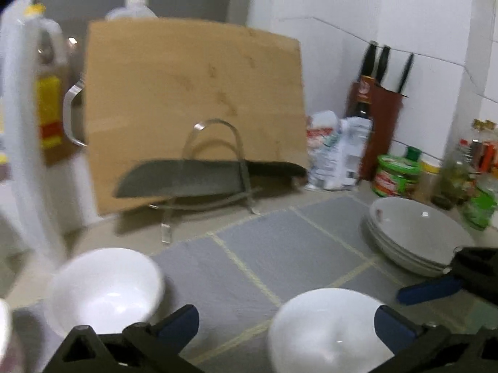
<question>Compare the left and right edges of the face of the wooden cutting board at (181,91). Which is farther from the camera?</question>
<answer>The right edge.</answer>
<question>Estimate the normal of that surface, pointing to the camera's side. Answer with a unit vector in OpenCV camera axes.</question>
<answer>(0.57, 0.04, -0.82)</answer>
